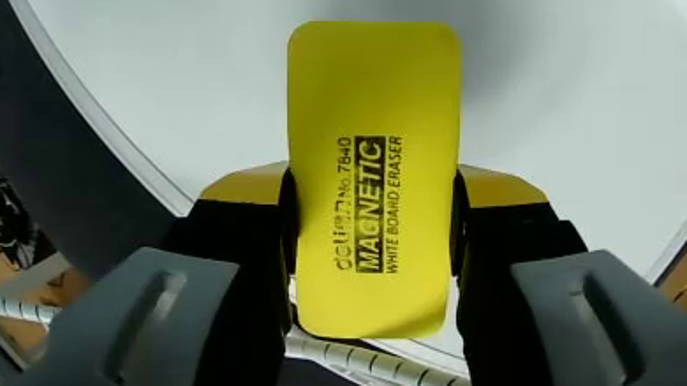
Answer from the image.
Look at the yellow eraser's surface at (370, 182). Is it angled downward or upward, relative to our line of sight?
Down.
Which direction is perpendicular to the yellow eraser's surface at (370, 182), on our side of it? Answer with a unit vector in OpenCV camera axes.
[-0.07, 0.29, -0.95]
